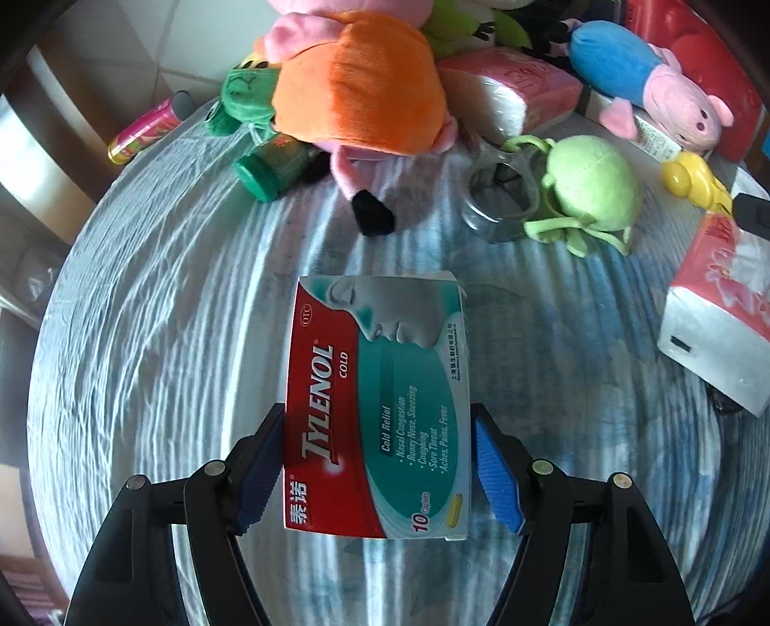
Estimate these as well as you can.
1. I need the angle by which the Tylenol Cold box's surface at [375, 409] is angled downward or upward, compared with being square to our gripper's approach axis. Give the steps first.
Normal (right, down, forward): x=0.03, y=-0.43, z=-0.90
Fingers: x=-0.03, y=-0.21, z=0.98
Result: up by 38°
